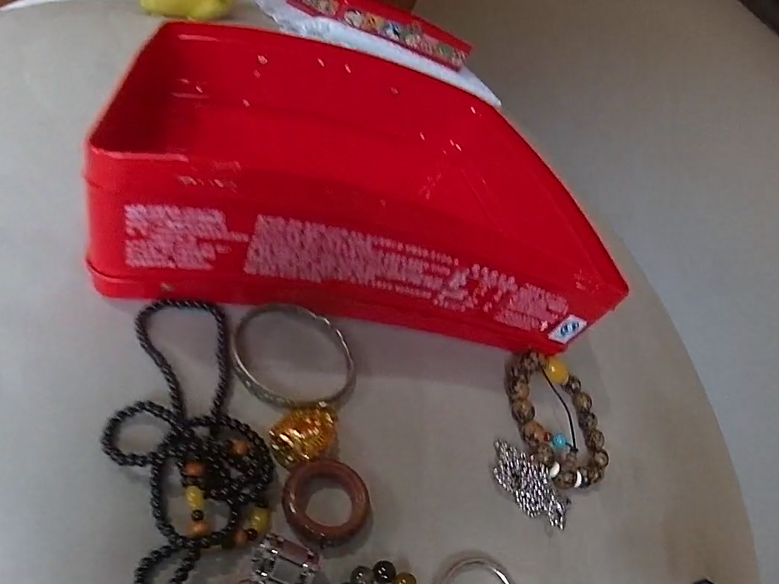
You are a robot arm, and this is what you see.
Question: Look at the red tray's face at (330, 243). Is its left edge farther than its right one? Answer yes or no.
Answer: No

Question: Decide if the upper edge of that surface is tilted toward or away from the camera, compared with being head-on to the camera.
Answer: Toward the camera

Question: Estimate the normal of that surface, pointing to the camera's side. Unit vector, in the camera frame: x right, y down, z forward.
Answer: x=0.21, y=0.71, z=-0.67

